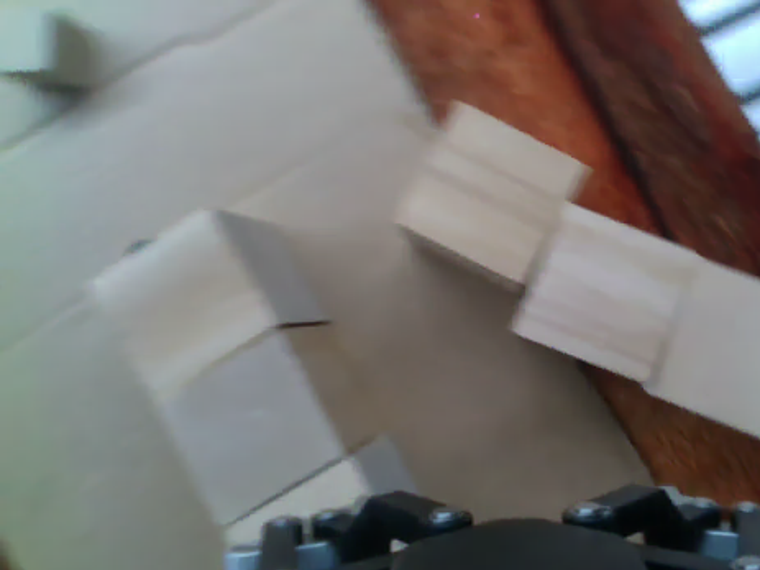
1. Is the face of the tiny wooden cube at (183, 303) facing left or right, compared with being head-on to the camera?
left
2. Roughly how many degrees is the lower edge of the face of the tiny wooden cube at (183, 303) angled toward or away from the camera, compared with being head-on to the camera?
toward by 2 deg
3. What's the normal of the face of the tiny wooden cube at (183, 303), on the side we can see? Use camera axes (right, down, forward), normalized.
(-0.27, -0.05, -0.96)
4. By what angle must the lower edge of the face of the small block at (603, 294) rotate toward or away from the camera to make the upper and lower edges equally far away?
turn it away from the camera by 3 deg
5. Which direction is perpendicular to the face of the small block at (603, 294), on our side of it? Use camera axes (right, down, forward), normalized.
(-0.18, -0.07, -0.98)
